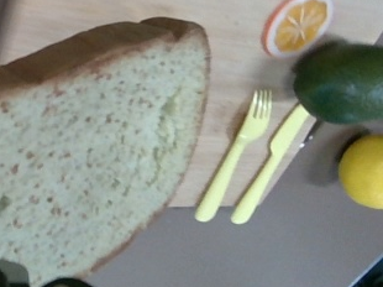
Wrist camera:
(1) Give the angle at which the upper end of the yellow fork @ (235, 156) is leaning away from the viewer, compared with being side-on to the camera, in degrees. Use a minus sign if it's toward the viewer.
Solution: -34
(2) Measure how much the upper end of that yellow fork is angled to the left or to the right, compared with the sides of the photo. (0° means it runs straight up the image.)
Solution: 29 degrees right.
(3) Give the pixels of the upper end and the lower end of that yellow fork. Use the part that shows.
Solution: (271, 90) and (198, 220)
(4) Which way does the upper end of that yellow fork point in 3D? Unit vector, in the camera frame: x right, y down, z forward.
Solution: x=0.36, y=-0.75, z=-0.55
